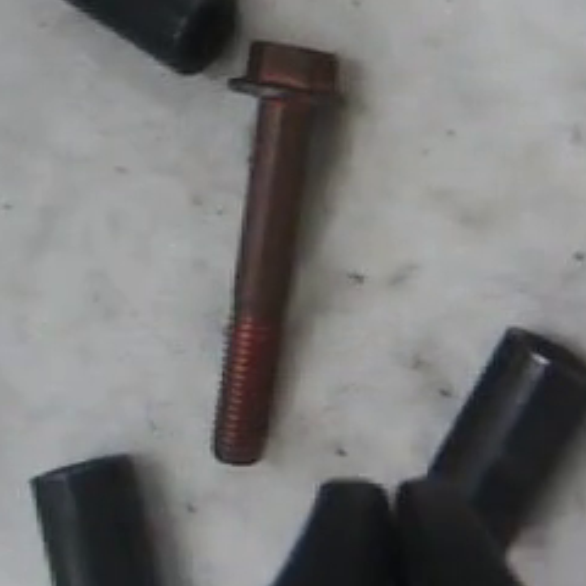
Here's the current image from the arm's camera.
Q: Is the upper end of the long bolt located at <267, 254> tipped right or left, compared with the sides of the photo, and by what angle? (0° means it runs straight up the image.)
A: 8° right
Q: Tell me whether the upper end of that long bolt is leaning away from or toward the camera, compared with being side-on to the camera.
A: Toward the camera
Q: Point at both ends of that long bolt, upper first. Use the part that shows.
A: <296, 46> and <236, 465>
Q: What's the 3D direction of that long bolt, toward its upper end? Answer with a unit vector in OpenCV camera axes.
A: (0.14, -0.97, -0.21)
